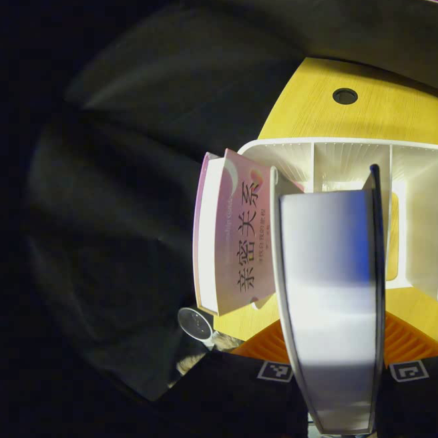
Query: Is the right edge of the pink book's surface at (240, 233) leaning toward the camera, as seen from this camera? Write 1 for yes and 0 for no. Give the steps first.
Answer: Normal (right, down, forward): [0.71, 0.05, -0.70]
Result: 0
